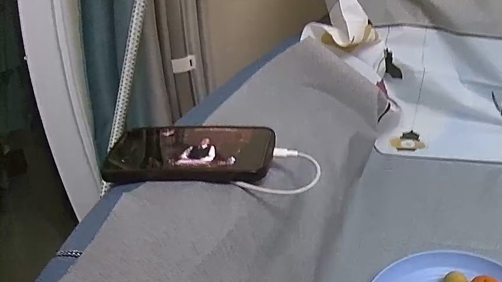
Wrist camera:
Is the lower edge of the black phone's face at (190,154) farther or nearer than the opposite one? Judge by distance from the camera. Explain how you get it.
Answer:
Normal (right, down, forward): (-0.02, -0.85, -0.53)
Result: Nearer
